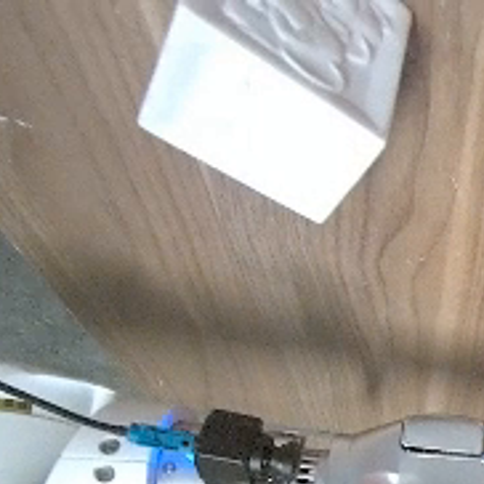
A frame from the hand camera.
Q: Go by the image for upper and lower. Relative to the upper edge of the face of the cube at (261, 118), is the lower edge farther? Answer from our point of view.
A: yes
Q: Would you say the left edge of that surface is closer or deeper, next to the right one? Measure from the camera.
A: deeper
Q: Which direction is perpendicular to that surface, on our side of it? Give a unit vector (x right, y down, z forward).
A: x=-0.24, y=0.81, z=-0.54
